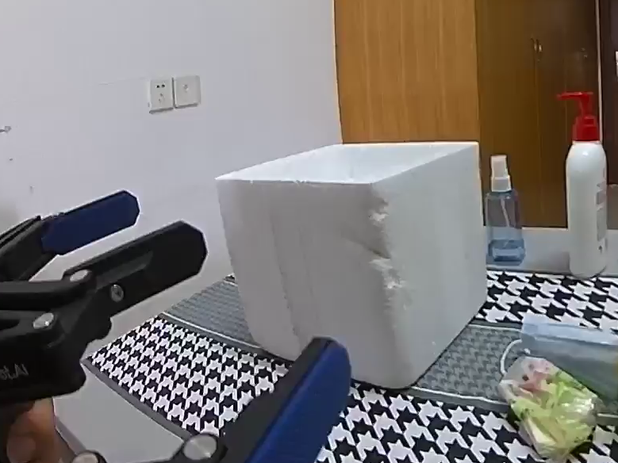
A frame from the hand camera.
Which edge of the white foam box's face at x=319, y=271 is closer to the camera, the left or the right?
Right
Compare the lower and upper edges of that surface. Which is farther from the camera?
Lower
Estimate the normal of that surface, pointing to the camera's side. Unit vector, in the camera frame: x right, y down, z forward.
[-0.65, 0.31, -0.69]
